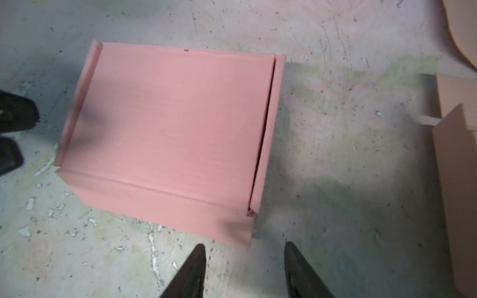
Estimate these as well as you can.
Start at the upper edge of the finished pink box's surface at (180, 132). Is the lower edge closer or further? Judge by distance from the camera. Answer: closer
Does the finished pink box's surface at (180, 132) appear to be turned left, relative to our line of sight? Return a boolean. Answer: true
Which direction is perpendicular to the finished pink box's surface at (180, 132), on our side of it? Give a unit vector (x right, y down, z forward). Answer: [-0.15, -0.23, -0.96]
